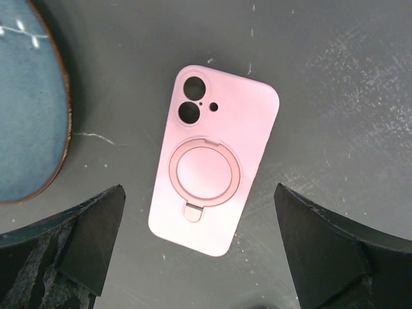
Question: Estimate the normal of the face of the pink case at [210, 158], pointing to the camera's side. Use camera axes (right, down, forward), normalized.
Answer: (-0.20, 0.31, -0.93)

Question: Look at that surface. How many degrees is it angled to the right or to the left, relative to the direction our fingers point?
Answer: 14° to the left

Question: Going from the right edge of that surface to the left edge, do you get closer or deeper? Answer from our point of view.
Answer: deeper

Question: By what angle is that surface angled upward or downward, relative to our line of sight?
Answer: 19° downward

